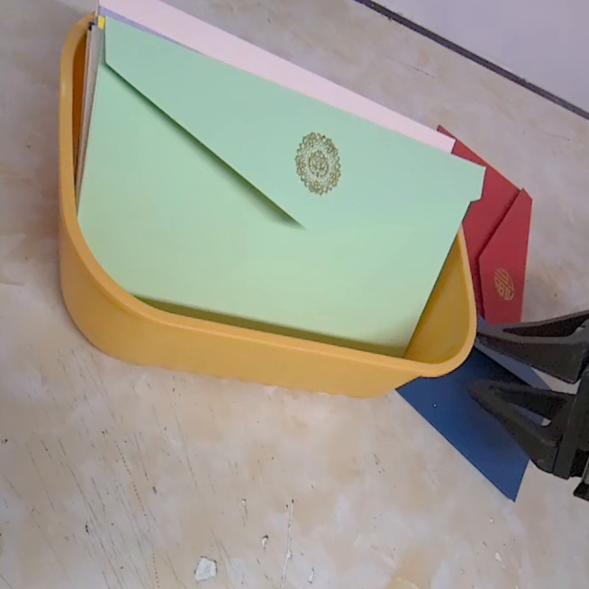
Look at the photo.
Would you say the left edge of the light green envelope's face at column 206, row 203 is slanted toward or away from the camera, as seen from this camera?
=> toward
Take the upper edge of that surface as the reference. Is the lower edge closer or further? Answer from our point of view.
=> further
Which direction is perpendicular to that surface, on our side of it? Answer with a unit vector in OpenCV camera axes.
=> (0.36, 0.33, -0.87)
